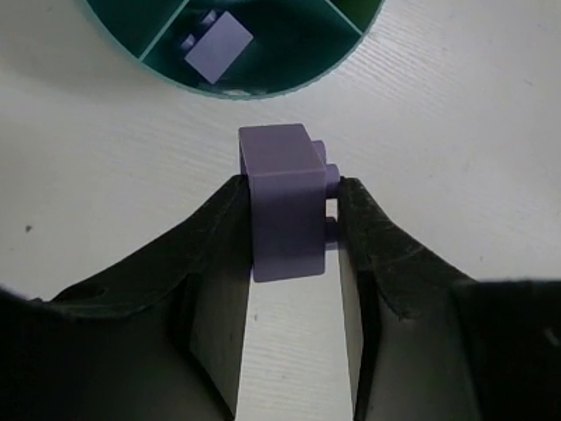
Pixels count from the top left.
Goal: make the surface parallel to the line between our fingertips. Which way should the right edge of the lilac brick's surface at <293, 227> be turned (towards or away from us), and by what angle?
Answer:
Turn it 14° towards us
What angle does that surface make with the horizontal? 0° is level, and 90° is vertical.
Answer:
13°
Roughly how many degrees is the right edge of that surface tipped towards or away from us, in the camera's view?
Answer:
13° away
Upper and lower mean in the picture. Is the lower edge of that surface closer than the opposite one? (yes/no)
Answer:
No
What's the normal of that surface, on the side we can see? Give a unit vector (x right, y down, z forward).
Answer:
x=0.19, y=0.42, z=-0.89
